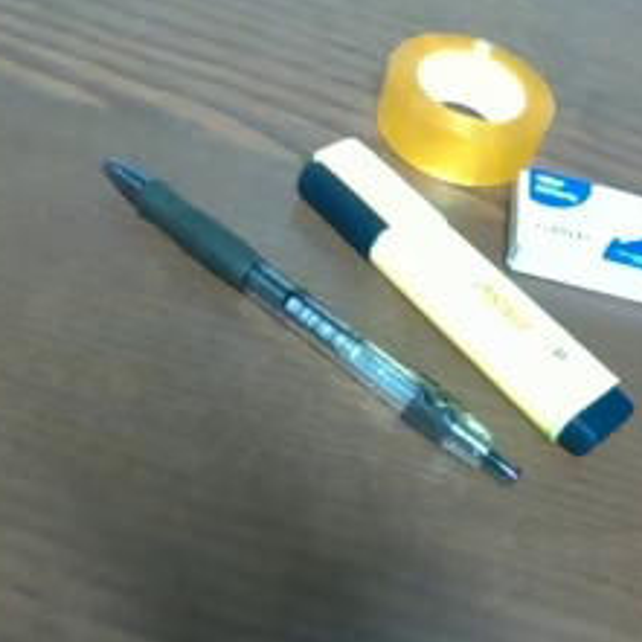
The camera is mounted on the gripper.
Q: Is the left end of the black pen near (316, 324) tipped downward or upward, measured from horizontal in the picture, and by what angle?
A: Up by 37°
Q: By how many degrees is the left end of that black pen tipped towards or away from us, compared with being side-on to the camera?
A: Away by 17°
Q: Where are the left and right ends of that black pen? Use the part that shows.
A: (105, 164) and (518, 477)
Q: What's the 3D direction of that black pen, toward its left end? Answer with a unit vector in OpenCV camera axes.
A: x=-0.77, y=-0.58, z=0.27
